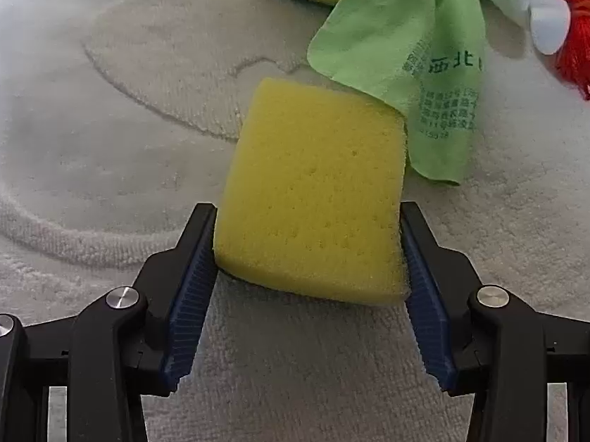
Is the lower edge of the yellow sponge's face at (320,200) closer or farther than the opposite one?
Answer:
Closer
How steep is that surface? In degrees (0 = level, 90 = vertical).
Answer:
2°
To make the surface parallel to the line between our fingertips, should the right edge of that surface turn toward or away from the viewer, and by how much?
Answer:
Turn it 4° toward the viewer
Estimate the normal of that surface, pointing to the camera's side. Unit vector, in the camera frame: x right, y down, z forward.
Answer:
x=0.06, y=-0.35, z=-0.93
